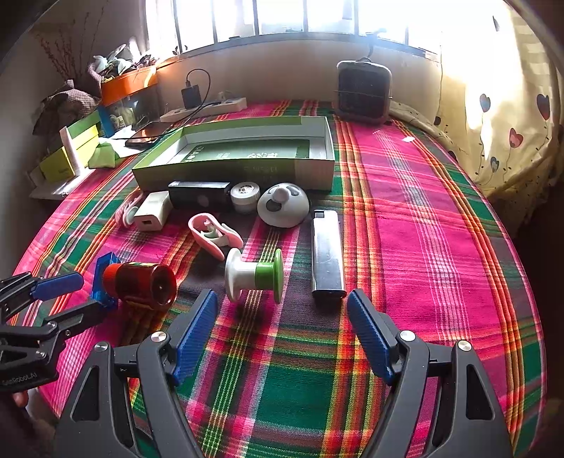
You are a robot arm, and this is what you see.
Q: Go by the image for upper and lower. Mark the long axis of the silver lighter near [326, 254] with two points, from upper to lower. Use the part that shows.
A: [323, 209] and [328, 298]
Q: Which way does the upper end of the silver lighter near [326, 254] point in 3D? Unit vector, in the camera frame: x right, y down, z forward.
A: (0.08, -0.71, 0.70)
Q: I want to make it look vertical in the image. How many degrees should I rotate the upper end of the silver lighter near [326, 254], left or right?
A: Turn it right by 3 degrees
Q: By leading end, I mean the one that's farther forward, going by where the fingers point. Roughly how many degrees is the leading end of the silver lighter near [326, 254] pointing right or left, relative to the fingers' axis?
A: Right by 6 degrees
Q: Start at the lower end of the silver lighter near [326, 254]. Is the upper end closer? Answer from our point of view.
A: No
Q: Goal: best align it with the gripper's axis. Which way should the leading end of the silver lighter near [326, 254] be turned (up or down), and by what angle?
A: Turn it down by 33 degrees
